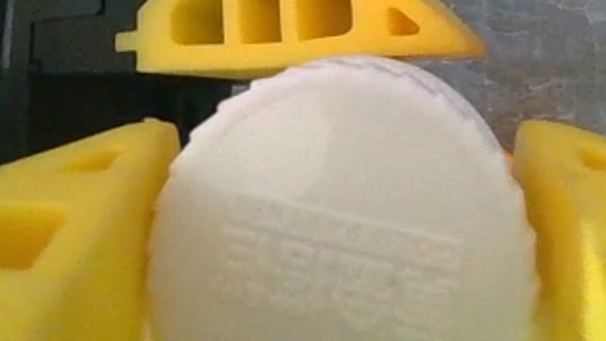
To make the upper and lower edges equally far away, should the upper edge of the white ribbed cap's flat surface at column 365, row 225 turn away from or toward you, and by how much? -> Turn it away from me by 4 degrees.
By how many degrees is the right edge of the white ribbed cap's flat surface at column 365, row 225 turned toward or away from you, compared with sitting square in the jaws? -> Away from me by 4 degrees.
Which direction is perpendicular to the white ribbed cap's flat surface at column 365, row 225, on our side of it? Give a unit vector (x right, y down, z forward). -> (0.01, 0.01, -1.00)
